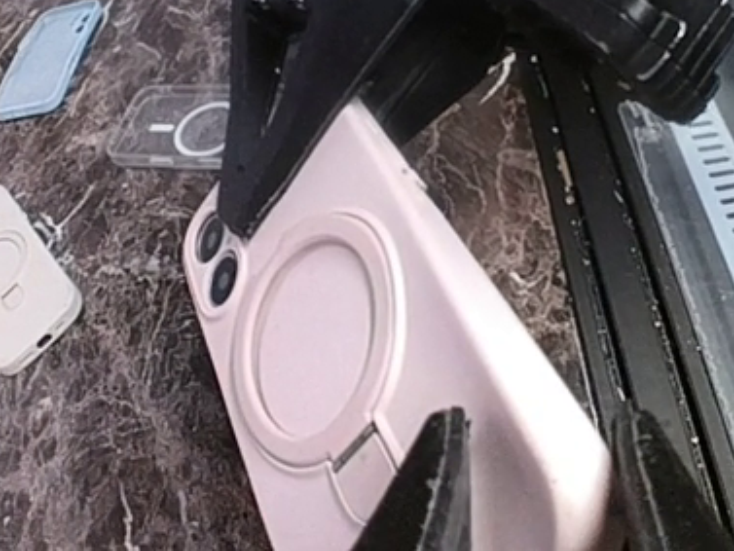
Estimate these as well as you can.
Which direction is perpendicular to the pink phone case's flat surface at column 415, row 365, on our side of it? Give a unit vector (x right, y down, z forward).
[-0.73, -0.27, -0.63]
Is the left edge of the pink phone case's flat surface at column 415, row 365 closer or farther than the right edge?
Farther.
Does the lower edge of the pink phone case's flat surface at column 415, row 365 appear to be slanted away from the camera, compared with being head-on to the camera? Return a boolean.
False
